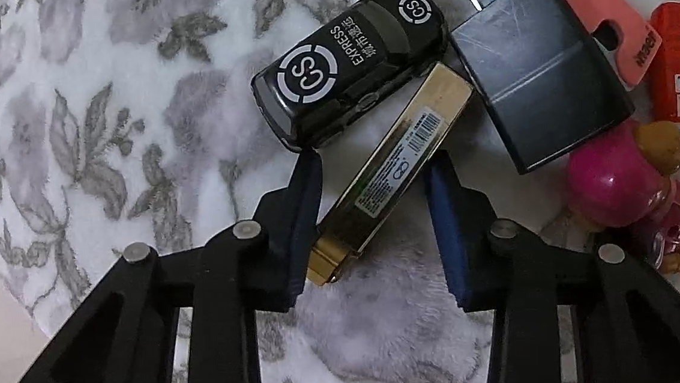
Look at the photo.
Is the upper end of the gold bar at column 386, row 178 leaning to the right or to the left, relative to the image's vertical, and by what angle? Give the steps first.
Ends: upper column 456, row 72; lower column 311, row 280
Result: To the right by 35 degrees
